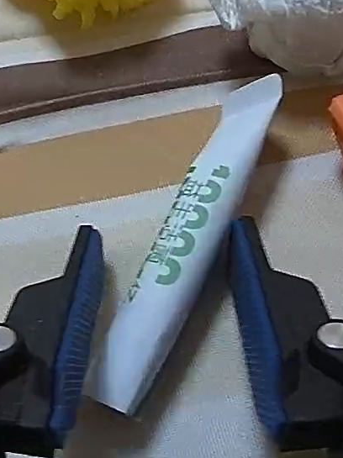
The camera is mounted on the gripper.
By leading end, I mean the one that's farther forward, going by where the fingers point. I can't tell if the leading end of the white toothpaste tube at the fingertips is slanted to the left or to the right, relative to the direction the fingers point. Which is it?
To the right

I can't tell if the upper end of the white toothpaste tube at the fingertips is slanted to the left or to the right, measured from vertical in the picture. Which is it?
To the right

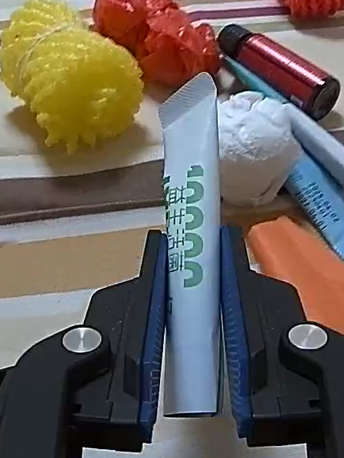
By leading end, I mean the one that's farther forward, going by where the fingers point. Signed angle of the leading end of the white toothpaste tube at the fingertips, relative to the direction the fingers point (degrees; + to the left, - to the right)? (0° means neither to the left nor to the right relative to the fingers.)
0

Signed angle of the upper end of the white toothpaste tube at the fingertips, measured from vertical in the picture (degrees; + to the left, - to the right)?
0

